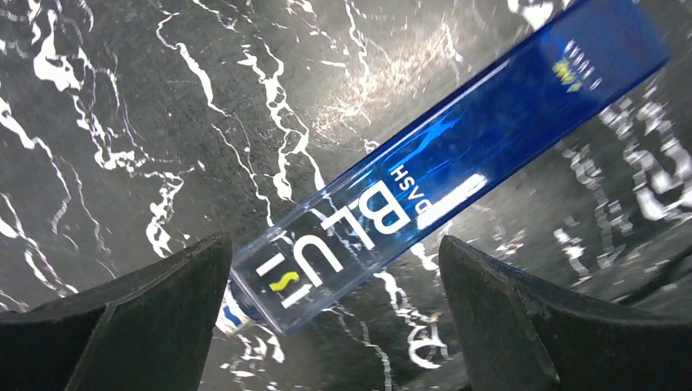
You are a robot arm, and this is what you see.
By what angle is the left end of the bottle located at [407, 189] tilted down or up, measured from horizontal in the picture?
36 deg down

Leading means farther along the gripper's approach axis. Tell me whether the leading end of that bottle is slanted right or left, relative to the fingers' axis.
Right

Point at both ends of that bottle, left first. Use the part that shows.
[219, 327] and [644, 13]

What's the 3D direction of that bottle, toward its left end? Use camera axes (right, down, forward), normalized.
[-0.80, 0.60, 0.06]

